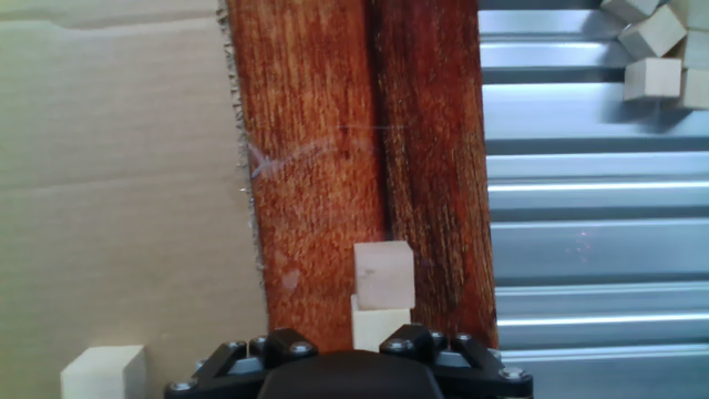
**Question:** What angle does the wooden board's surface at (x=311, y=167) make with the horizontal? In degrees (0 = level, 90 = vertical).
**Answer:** 2 degrees

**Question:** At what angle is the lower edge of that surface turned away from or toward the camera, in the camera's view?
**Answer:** 3 degrees away from the camera

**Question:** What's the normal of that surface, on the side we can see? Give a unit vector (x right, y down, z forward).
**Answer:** [0.03, 0.11, -0.99]

